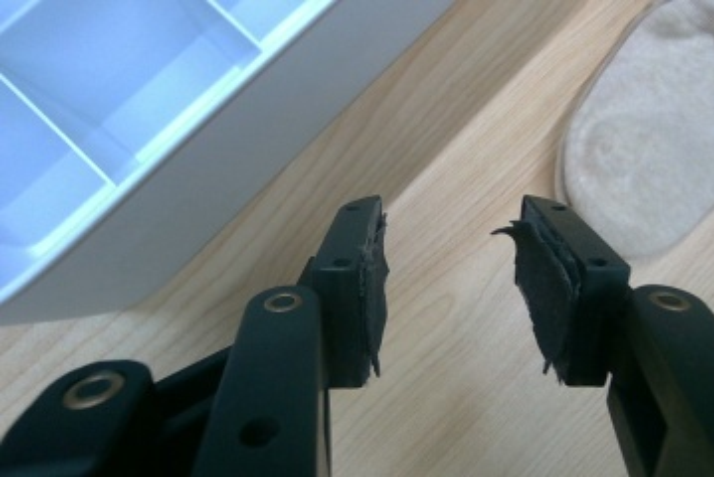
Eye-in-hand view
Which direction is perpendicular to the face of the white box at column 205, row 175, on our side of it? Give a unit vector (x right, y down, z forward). (0.72, 0.69, -0.07)
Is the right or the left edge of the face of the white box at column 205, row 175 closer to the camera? The left edge
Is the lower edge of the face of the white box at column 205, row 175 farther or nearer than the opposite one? Farther
